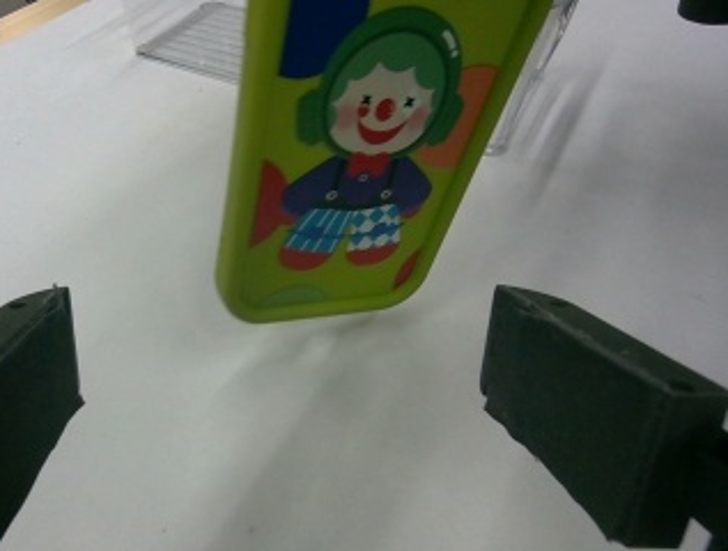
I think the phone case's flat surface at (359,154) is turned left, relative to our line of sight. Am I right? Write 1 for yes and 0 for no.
0
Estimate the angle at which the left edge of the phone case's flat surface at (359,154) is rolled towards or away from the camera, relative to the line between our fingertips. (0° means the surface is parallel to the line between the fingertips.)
towards by 14°
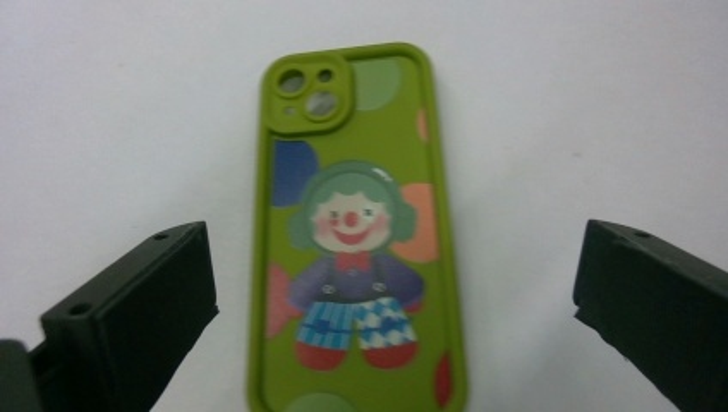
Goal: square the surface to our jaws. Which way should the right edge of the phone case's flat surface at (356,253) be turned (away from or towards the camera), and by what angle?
turn it away from the camera by 7°
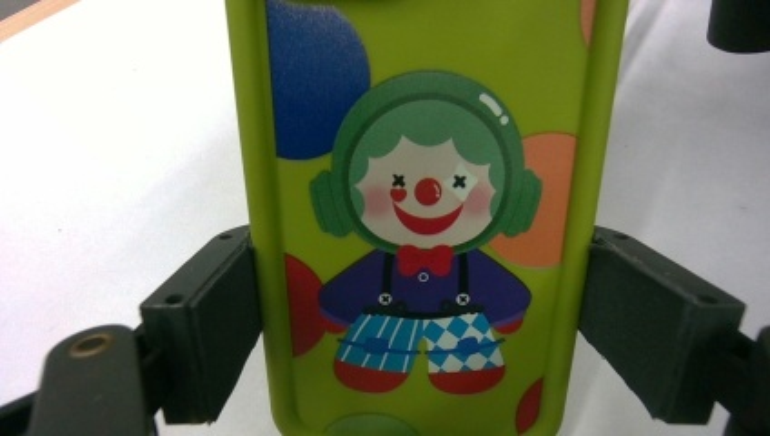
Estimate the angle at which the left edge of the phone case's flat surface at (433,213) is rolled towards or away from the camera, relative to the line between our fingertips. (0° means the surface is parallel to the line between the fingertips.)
0°
